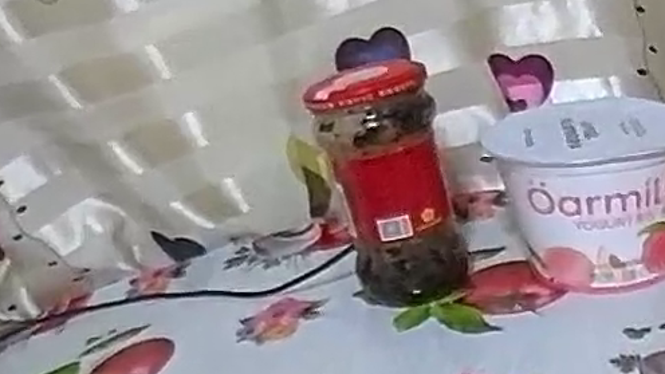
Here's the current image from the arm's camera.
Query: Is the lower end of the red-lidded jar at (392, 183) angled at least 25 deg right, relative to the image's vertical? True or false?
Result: False.
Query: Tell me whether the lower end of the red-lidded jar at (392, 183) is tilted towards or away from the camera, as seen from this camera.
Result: Away.
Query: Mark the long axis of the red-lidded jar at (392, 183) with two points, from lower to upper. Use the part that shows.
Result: (421, 302) and (362, 66)
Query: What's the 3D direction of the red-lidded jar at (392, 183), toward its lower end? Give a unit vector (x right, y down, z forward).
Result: x=0.26, y=0.92, z=0.30
